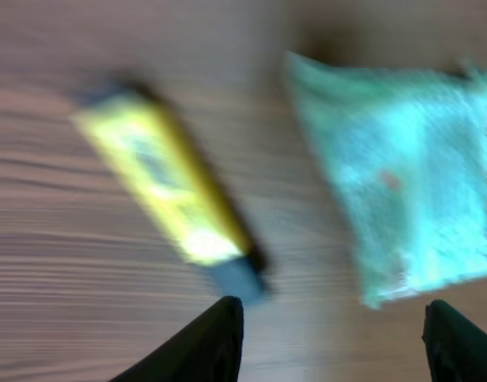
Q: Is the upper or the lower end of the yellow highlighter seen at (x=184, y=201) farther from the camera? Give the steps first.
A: Ends: lower (x=258, y=297); upper (x=99, y=90)
Axis, upper to lower (right, down, forward): (0.51, 0.79, 0.34)
Result: lower
